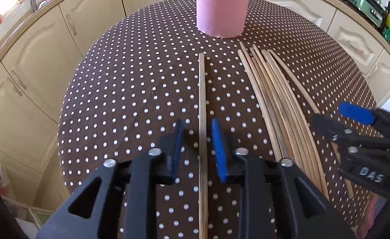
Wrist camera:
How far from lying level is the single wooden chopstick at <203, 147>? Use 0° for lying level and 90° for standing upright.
1°
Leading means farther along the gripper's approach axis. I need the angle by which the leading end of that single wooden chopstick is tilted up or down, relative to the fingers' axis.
37° up
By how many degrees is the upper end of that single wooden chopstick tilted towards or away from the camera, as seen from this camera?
21° away
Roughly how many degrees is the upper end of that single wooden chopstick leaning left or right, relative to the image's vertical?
1° left
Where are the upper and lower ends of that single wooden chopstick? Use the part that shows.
<201, 53> and <203, 238>
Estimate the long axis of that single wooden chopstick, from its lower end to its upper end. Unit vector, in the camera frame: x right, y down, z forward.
[0.01, -0.91, 0.41]
